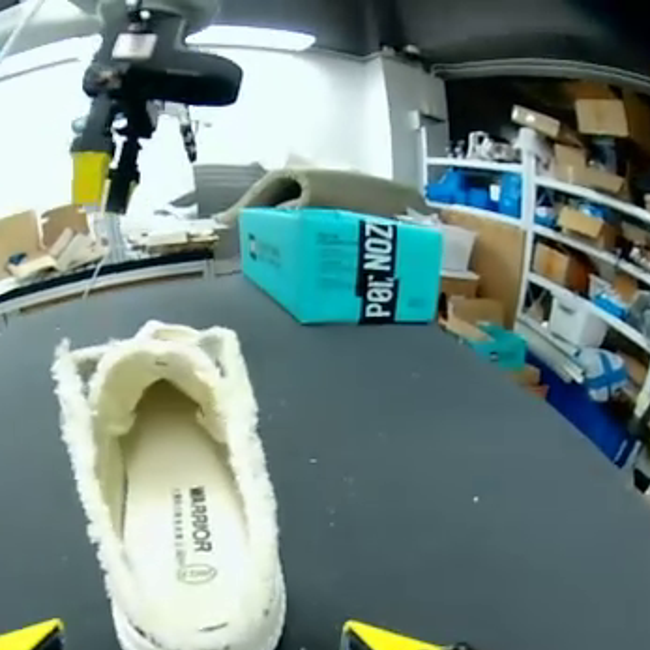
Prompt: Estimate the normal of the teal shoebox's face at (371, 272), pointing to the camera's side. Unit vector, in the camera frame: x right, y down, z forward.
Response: x=0.39, y=0.33, z=-0.86

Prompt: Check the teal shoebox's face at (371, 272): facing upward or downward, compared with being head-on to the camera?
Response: Down.

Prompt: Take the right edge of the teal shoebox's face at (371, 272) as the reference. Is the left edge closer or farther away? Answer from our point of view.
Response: Closer.

